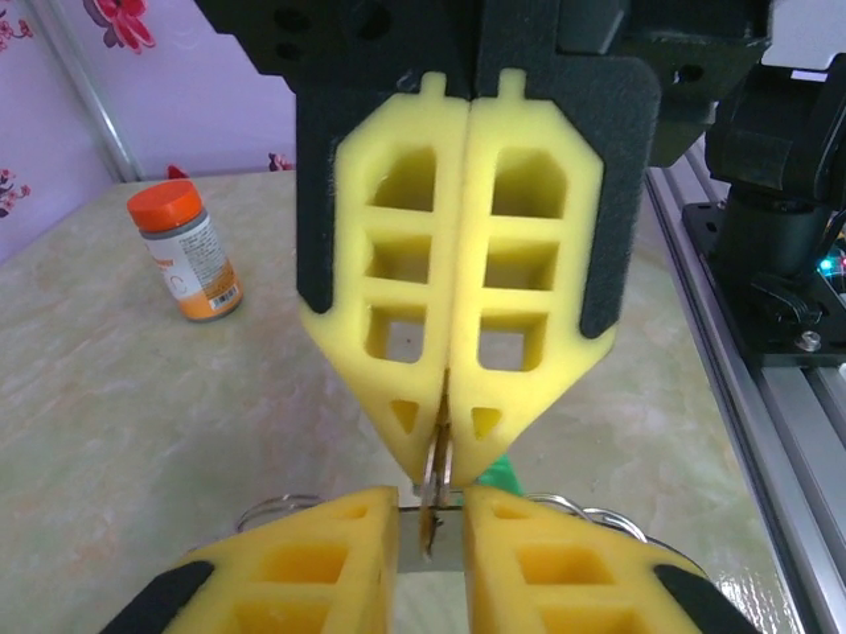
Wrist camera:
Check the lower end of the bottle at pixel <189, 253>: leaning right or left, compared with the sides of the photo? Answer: Right
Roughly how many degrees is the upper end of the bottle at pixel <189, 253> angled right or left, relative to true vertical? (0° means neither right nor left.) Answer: 1 deg right
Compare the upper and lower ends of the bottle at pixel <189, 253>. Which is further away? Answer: Lower
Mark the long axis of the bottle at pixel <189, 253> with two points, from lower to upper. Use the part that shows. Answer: <219, 317> and <157, 184>
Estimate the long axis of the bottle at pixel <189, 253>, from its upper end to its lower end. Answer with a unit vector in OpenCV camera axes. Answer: x=0.14, y=0.79, z=0.59
